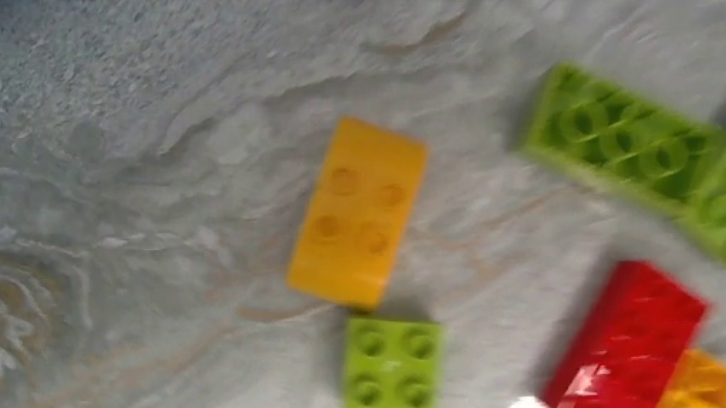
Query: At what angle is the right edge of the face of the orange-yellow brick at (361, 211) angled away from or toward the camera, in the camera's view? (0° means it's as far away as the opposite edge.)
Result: away by 3°
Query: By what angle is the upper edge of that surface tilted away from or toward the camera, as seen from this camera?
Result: away by 7°
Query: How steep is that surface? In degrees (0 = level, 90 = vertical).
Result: 3°
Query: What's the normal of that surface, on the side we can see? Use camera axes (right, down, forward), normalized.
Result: (0.05, -0.13, -0.99)
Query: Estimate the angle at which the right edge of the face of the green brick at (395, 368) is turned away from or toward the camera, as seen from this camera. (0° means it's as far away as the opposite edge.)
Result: away by 5°
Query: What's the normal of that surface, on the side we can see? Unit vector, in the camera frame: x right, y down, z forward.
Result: (0.03, -0.09, -1.00)
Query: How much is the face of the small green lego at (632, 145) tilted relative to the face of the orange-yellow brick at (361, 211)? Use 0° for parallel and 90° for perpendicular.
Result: 7°
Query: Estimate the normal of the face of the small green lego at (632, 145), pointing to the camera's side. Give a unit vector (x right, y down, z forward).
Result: (0.01, -0.01, -1.00)
